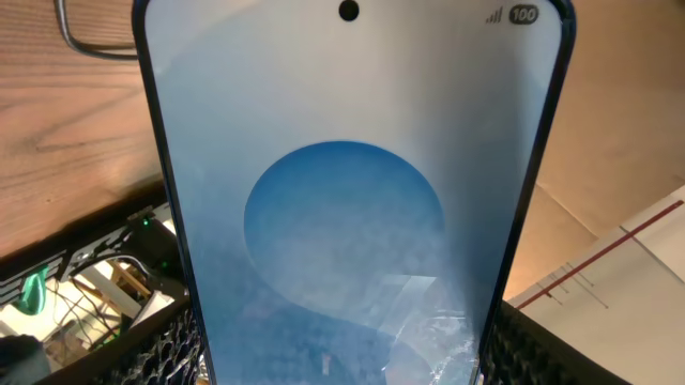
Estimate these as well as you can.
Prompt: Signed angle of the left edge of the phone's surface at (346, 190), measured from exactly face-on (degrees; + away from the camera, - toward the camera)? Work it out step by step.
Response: Normal (right, down, forward): (-0.03, 0.41, -0.91)
Result: 1

